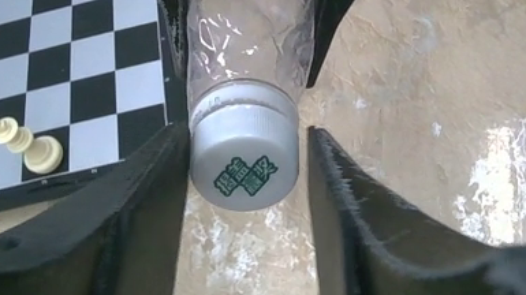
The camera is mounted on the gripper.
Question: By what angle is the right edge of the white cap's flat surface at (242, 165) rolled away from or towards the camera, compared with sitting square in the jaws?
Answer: away by 3°

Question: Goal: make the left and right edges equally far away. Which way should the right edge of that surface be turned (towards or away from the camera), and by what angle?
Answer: 0°

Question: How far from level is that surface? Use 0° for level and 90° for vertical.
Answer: 60°

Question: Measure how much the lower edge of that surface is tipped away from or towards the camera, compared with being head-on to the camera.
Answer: away by 41°

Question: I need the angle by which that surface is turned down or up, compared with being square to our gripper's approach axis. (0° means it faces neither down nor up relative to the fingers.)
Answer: up by 19°

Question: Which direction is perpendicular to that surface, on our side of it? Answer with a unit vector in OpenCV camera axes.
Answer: x=0.04, y=0.63, z=-0.78

